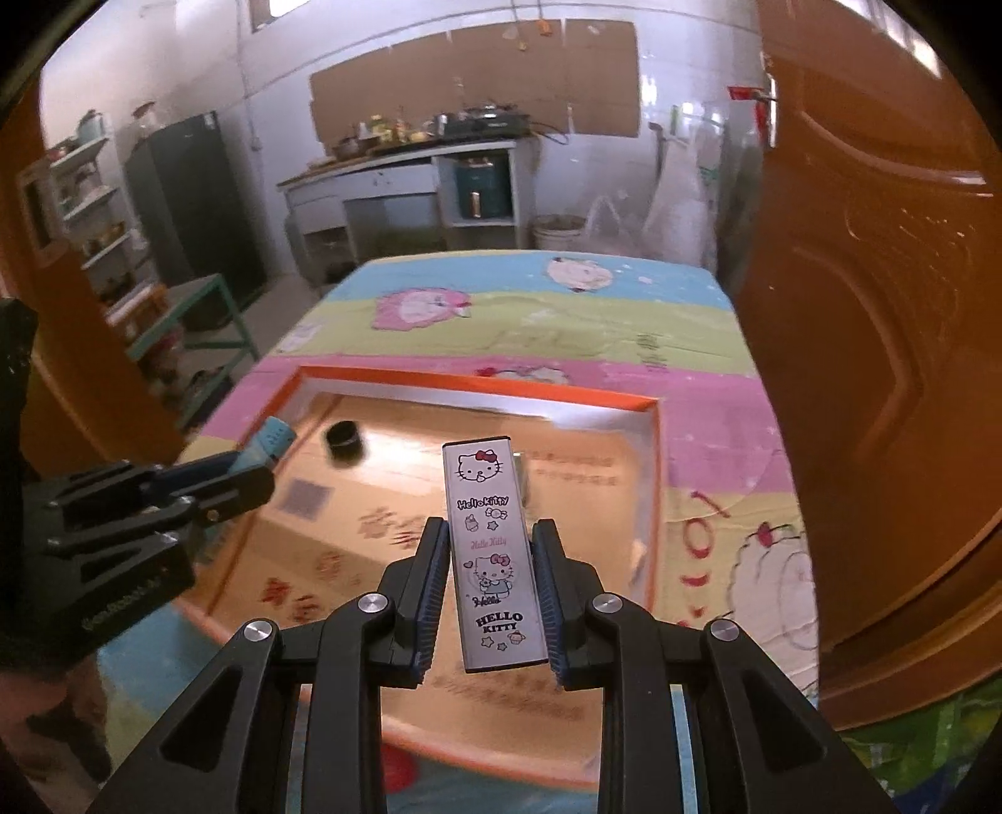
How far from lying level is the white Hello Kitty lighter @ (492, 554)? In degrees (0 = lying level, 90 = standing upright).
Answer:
11°
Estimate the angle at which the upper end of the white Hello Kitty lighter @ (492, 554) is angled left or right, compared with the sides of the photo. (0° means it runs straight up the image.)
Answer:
Left by 8°
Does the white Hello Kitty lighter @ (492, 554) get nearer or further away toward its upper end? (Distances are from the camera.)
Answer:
Further away
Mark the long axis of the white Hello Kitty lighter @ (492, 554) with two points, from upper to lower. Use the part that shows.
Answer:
(477, 439) and (507, 668)
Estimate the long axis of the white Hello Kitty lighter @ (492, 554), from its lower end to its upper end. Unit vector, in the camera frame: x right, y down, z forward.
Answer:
x=-0.14, y=-0.80, z=0.59
